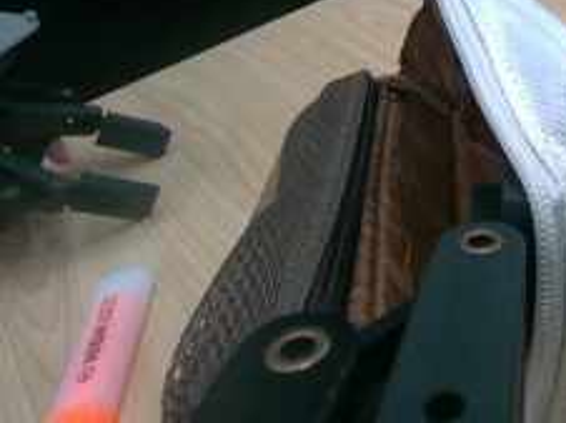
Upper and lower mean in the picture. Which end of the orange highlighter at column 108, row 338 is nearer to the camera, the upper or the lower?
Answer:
Lower.
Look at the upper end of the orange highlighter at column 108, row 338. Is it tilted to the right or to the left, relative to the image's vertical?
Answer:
Right.
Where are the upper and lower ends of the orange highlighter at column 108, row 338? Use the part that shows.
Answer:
column 133, row 264 and column 79, row 422
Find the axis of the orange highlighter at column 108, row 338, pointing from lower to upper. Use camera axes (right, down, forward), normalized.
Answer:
[0.02, -0.67, 0.74]
